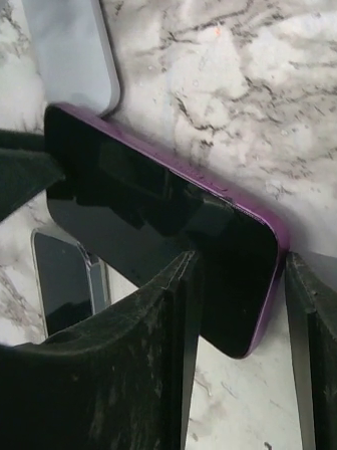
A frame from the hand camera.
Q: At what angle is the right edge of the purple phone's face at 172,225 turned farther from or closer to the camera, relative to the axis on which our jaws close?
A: 34° closer.
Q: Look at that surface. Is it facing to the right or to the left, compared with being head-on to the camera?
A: Left.
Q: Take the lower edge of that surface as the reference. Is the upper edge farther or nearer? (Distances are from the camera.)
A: Nearer.
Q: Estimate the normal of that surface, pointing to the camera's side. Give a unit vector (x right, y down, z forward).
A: (-0.72, 0.26, -0.64)
